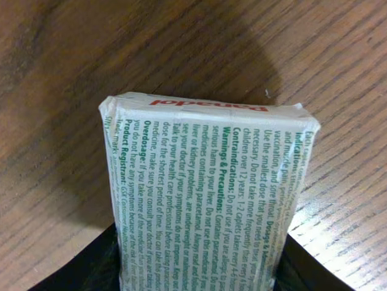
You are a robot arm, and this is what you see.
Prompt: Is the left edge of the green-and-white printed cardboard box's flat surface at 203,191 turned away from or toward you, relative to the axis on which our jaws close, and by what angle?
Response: 0°

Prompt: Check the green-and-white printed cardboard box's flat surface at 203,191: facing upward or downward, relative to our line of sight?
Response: down

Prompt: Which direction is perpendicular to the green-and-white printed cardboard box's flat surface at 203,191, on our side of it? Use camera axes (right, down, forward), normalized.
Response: x=-0.01, y=0.25, z=-0.97

